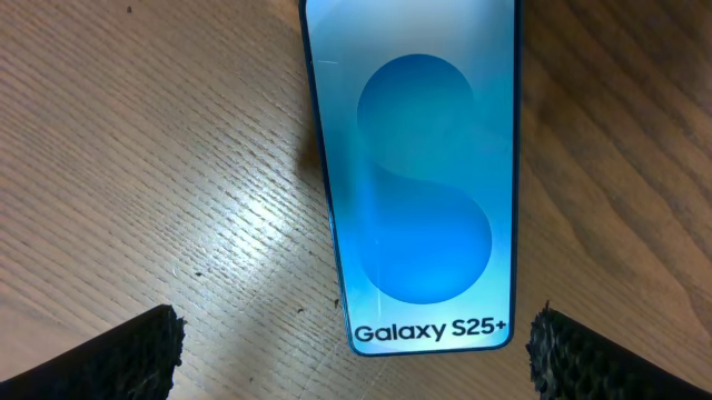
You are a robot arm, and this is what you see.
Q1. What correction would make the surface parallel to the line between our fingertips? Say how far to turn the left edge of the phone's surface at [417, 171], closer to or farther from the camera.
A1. 0°

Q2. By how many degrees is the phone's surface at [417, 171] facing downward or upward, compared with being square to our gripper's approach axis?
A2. upward by 8°

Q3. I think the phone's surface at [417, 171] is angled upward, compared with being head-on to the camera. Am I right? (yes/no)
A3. no

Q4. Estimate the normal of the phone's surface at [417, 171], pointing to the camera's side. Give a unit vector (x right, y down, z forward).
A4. x=-0.02, y=0.31, z=-0.95

